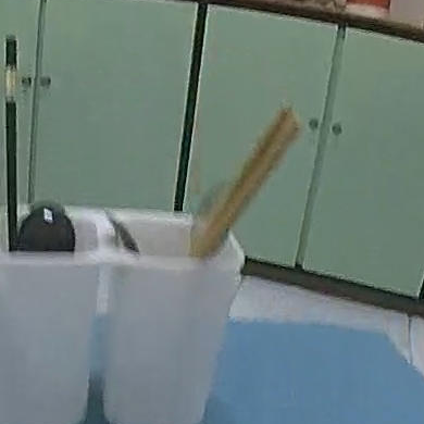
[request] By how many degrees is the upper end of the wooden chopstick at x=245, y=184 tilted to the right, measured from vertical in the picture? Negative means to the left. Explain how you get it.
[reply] Ends: upper x=296, y=111; lower x=194, y=258
Result: 35
